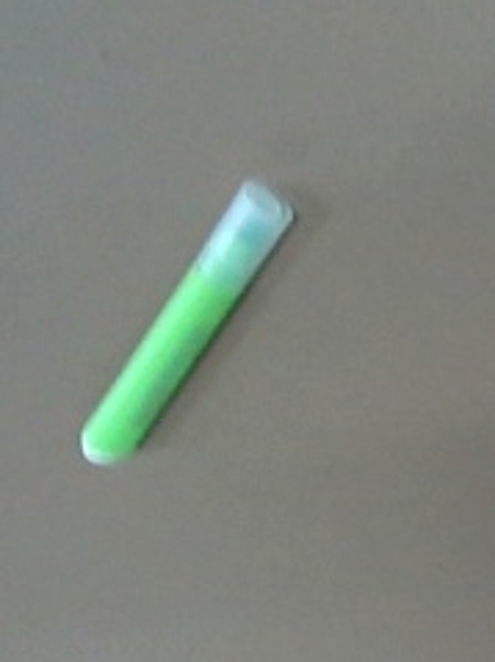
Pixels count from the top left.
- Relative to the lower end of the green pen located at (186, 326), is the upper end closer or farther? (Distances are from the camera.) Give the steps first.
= Ends: upper (276, 193); lower (94, 463)
Axis, lower to upper (right, down, forward): x=0.46, y=-0.68, z=-0.57
Result: closer
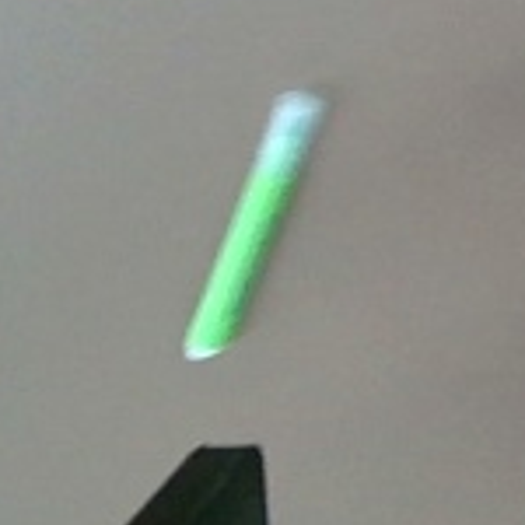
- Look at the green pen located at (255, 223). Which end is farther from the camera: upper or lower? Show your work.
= Ends: lower (202, 362); upper (305, 92)
Axis, upper to lower (right, down, forward): x=-0.27, y=0.77, z=0.58
Result: the lower end
